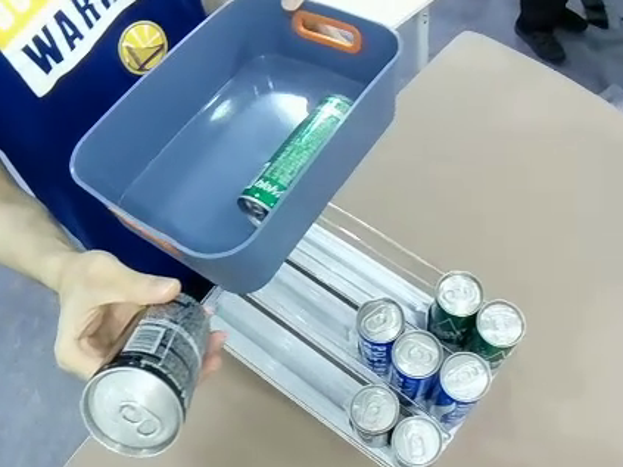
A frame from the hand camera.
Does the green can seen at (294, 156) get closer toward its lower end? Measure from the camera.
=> yep
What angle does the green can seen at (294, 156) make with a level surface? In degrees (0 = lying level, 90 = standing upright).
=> 3°
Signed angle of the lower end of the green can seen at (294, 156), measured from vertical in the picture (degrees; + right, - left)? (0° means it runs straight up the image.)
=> -39
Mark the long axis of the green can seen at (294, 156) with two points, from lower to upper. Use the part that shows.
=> (245, 217) and (344, 96)
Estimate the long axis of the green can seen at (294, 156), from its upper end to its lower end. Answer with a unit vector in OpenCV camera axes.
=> [-0.54, 0.74, -0.40]
